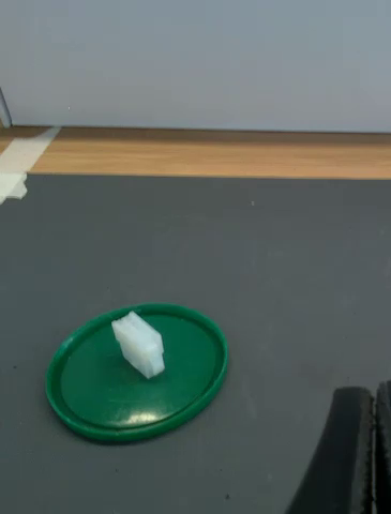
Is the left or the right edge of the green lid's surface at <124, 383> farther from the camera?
Left
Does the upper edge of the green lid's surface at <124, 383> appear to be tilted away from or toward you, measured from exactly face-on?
Away
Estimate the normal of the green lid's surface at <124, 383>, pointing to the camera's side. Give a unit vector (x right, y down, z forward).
x=-0.13, y=-0.78, z=-0.62
